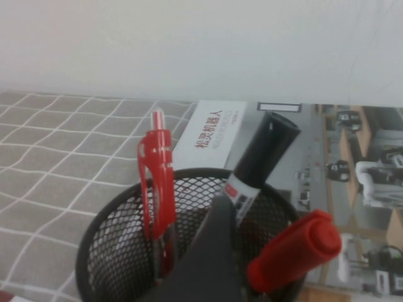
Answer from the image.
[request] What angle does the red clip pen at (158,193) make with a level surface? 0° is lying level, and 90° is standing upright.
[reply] 55 degrees
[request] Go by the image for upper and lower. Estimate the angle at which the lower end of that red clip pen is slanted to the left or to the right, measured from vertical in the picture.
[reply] right by 4 degrees
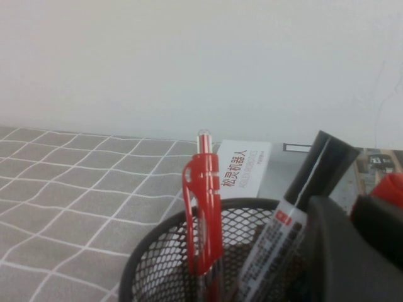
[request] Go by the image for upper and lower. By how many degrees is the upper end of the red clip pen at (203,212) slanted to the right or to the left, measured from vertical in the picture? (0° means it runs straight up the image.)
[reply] left by 2 degrees
